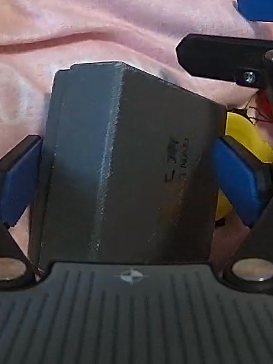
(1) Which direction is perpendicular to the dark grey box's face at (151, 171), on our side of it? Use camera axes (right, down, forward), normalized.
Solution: (0.66, 0.11, -0.75)
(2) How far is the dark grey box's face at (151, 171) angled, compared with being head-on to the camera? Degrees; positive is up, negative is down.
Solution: -7
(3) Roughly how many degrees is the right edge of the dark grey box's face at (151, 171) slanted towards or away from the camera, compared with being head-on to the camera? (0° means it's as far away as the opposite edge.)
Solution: Away by 43°.
